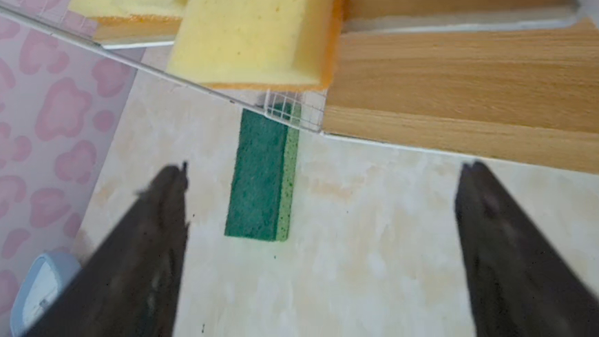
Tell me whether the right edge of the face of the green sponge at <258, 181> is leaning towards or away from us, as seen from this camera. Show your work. Normal (right, down, forward): [-0.68, -0.14, -0.72]
Result: towards
